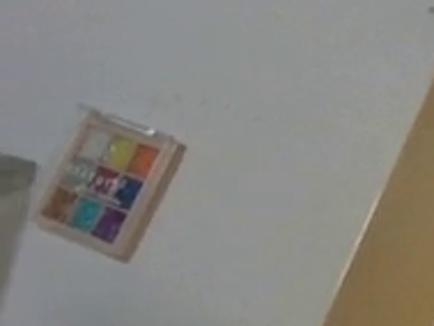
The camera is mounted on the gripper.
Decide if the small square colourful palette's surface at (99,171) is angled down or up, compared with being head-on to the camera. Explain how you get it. Normal (right, down, forward): x=-0.66, y=-0.40, z=-0.63
Result: up
